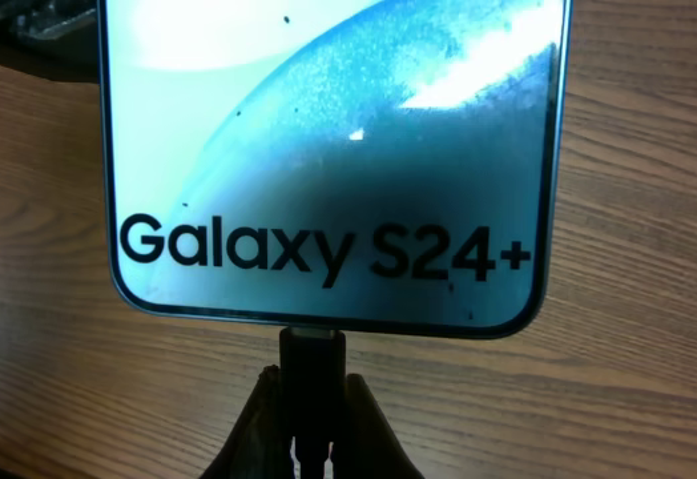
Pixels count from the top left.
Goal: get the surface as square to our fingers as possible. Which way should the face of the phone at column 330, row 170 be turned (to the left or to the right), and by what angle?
turn it 8° right
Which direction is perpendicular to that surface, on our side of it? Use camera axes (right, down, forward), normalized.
x=-0.09, y=0.17, z=-0.98
